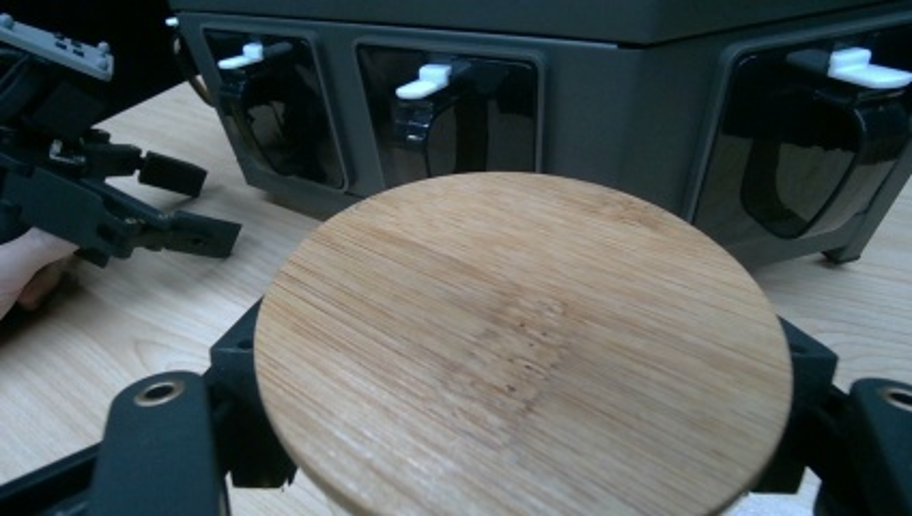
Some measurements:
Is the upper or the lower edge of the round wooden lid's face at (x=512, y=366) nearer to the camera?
Lower.

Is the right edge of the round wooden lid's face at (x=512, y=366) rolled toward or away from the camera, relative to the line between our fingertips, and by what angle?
Toward by 2 degrees.

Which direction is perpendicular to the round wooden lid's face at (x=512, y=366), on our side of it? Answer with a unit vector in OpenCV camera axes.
x=-0.02, y=-0.77, z=-0.64

